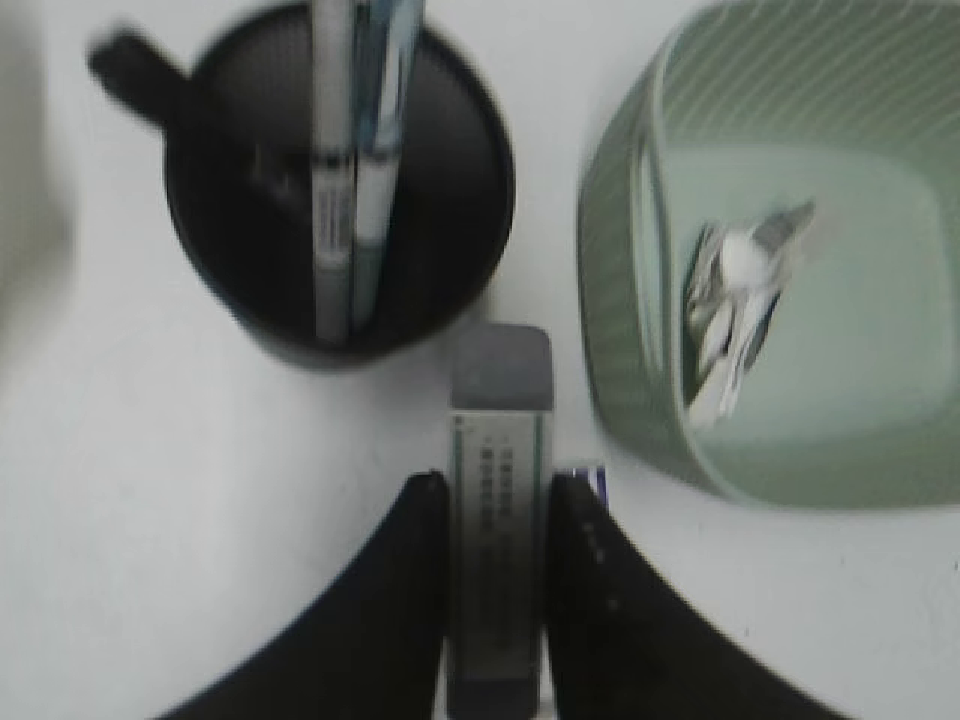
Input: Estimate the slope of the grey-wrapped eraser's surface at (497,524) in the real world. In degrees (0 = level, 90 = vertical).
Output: 22 deg
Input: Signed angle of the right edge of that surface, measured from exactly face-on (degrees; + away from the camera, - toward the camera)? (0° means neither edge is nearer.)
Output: 6
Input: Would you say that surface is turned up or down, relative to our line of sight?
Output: down
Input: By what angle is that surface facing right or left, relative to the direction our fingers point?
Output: 5 deg right
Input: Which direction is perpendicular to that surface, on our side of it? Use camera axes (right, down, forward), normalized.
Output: [0.07, 0.24, -0.97]
